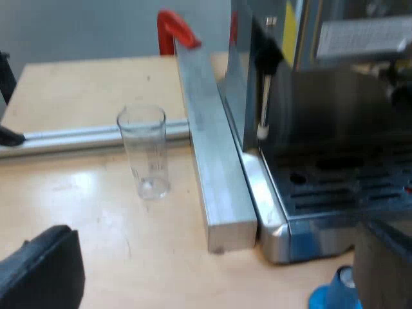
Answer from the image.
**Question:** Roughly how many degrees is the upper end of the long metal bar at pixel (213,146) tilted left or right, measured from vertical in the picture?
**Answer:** 14° left

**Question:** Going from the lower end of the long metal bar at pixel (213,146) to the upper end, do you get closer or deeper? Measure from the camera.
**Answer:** deeper

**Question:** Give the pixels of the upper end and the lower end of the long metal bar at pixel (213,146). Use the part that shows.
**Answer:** (187,39) and (239,250)

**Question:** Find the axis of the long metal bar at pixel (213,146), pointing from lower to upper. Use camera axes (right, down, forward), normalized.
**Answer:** x=-0.14, y=-0.65, z=0.75

